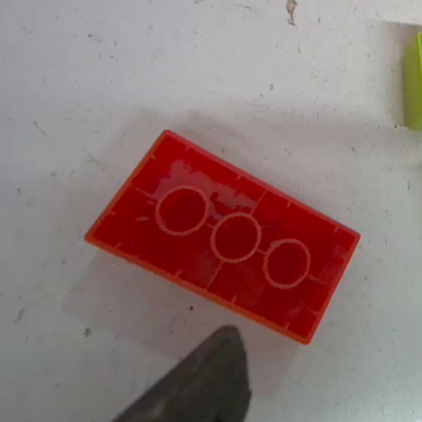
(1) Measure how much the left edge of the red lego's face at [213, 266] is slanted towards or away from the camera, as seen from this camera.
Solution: 3 degrees towards the camera
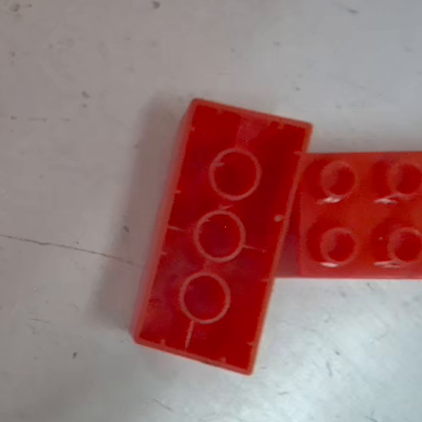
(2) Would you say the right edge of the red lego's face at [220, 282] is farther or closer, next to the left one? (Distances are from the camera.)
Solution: farther
